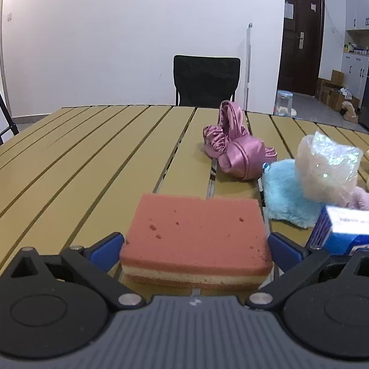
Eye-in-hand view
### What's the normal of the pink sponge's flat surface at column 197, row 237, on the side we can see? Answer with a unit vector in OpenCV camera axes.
(-0.01, -0.79, -0.62)

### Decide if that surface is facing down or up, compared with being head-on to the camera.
up

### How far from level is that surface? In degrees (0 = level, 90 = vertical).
3 deg

